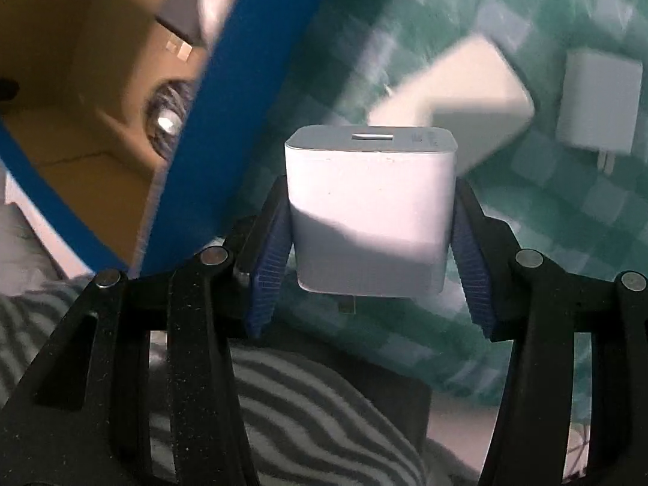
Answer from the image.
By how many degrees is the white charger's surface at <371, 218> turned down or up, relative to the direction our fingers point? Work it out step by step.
Normal (right, down, forward): [-0.18, 0.54, -0.83]
Fingers: [0.11, -0.61, 0.78]
Result: 5° up

